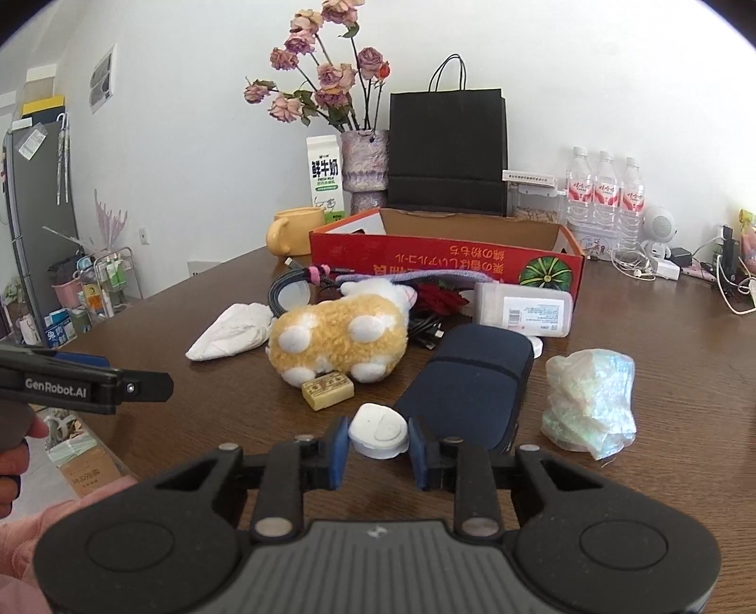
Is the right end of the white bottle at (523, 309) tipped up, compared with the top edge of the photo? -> No
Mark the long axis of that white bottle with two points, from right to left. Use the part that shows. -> (572, 319) and (473, 300)
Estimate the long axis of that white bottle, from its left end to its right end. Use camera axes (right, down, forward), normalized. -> [0.98, 0.15, -0.13]
